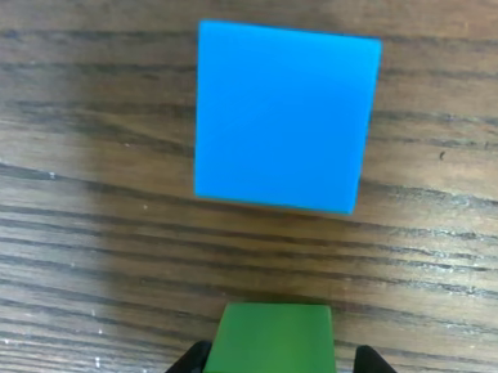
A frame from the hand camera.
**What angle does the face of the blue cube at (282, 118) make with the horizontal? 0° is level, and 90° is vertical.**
2°

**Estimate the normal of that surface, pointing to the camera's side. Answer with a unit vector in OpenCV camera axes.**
[-0.14, 0.21, -0.97]

